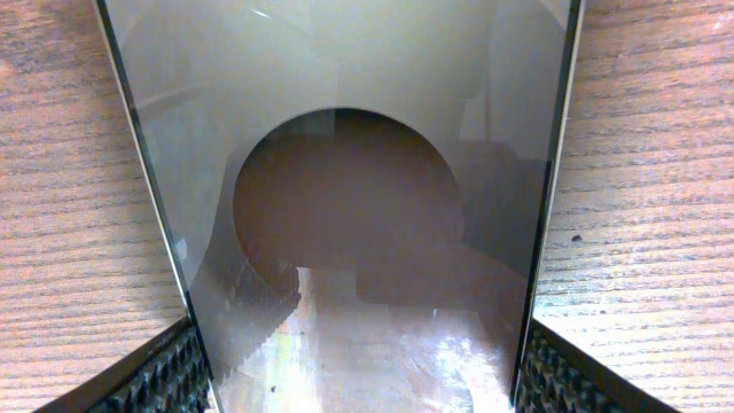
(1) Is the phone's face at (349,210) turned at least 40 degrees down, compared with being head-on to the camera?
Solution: nope
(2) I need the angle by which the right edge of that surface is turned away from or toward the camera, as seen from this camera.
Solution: toward by 6 degrees
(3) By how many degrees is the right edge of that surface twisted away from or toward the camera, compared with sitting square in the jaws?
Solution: toward by 2 degrees
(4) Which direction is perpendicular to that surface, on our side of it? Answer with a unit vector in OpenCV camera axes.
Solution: [-0.05, 0.39, -0.92]
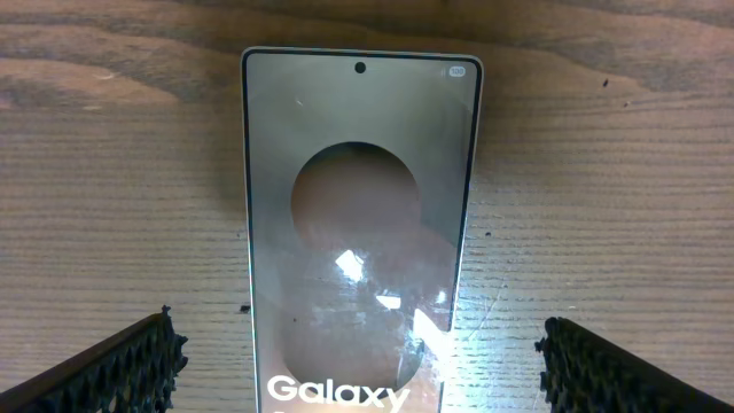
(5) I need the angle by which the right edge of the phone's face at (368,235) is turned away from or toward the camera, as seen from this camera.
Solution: toward by 3 degrees
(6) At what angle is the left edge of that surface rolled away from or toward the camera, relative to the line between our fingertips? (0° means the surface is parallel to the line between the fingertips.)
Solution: away by 2 degrees
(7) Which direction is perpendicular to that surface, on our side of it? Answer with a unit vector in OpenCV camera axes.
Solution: [-0.05, 0.27, -0.96]
